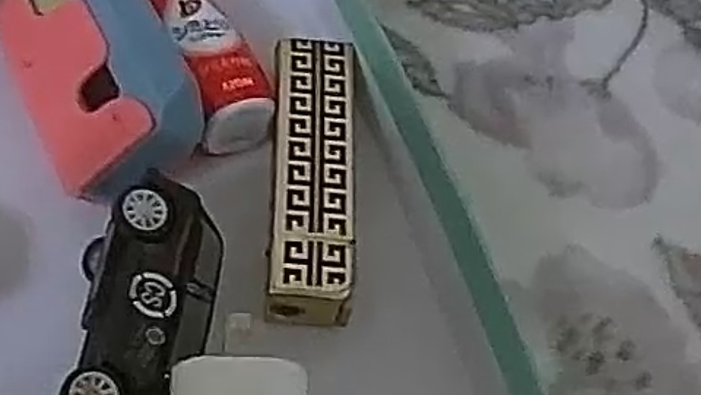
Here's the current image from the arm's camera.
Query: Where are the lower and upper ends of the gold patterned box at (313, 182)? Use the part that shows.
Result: (309, 326) and (316, 37)
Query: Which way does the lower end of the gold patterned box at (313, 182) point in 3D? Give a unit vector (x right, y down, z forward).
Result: [-0.01, 0.84, -0.54]
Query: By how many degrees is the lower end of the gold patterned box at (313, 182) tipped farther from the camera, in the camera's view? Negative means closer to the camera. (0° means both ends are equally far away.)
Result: -34
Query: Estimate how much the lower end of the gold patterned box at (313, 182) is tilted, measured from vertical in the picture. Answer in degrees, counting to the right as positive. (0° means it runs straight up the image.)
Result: -1
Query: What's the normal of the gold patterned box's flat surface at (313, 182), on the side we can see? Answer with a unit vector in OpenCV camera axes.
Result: [0.15, -0.53, -0.83]
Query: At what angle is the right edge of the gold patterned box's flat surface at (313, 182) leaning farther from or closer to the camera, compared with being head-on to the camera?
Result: 8 deg farther from the camera
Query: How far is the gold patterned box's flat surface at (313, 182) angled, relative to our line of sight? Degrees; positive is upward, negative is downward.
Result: 33
